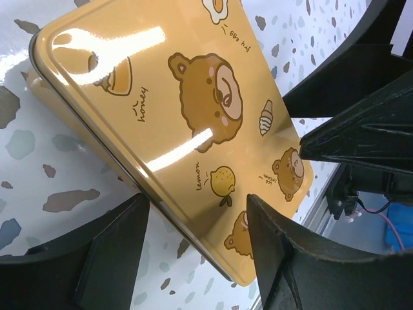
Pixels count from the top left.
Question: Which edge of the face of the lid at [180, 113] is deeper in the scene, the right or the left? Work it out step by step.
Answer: Normal (right, down, forward): [0.62, 0.06, -0.78]
Result: the right edge

